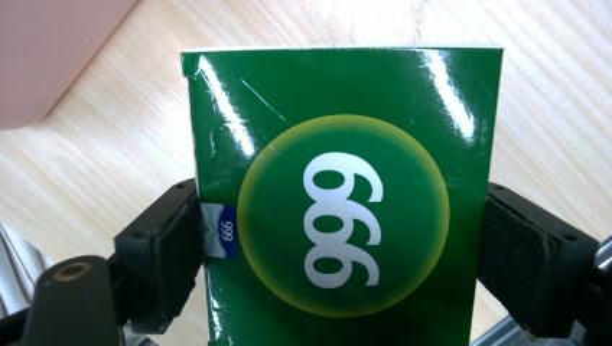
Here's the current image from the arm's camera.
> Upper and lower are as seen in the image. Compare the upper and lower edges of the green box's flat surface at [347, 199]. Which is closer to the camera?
upper
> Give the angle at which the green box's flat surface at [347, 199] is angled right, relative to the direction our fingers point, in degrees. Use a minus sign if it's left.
-3
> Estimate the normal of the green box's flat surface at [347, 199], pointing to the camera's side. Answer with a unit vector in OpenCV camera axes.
x=-0.05, y=0.21, z=-0.98
